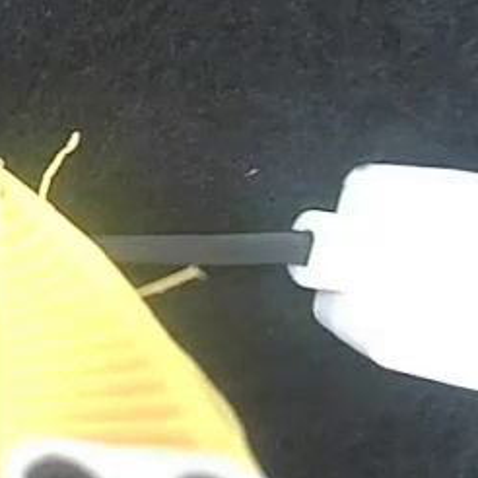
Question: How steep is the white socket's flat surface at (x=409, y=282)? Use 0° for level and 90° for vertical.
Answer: 42°

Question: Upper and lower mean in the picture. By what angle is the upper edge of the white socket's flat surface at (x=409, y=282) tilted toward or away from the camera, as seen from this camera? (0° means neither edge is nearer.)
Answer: toward the camera by 7°

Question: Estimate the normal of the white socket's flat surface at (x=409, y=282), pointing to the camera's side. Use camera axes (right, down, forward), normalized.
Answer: (-0.20, 0.08, -0.98)

